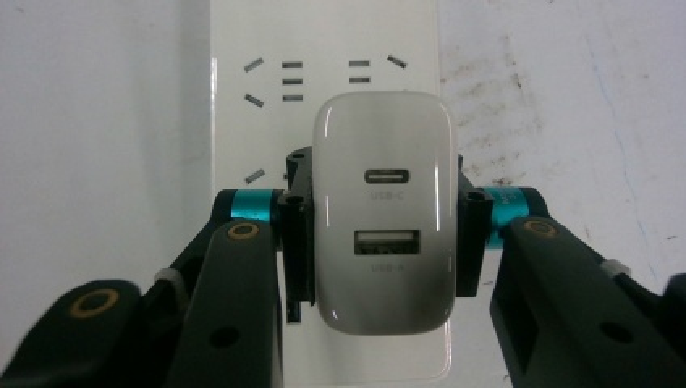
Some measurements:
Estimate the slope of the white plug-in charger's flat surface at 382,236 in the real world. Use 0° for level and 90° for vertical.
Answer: 6 degrees
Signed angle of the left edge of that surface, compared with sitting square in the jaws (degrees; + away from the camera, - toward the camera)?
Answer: 2
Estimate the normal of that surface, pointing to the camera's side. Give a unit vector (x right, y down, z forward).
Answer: x=-0.03, y=0.04, z=-1.00
